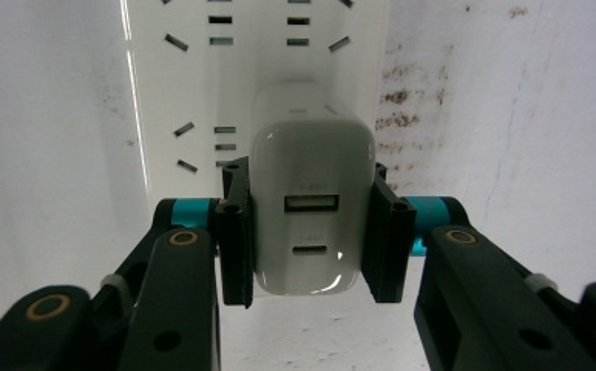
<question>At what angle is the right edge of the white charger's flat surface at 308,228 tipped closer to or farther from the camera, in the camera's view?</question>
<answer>farther from the camera by 11°</answer>
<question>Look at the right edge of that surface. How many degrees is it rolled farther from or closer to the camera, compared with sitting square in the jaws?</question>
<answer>farther from the camera by 4°</answer>
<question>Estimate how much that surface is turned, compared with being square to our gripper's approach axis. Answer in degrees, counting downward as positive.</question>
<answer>2</answer>
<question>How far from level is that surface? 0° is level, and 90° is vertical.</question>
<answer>3°</answer>
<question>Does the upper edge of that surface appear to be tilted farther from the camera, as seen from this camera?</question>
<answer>no</answer>
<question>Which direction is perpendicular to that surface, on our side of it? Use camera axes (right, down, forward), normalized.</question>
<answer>x=0.15, y=0.34, z=-0.93</answer>
